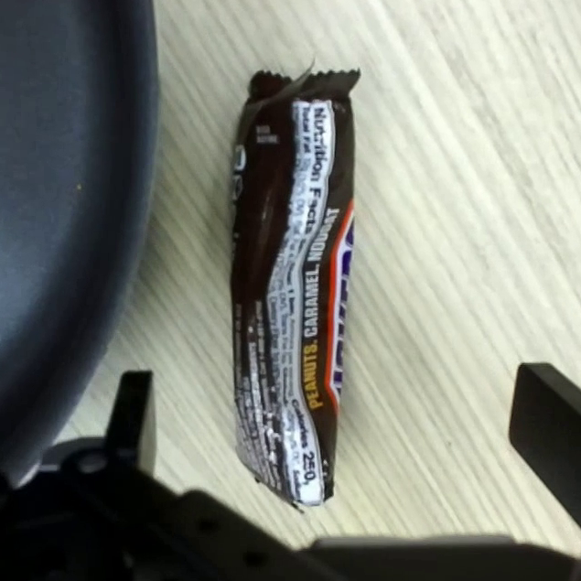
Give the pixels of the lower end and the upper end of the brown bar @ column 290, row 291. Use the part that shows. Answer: column 284, row 506 and column 297, row 71
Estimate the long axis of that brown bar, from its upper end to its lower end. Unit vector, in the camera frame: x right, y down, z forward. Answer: (-0.03, 0.99, 0.15)
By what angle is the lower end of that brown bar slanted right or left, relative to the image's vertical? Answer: left by 2°
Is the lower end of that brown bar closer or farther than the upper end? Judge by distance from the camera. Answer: farther
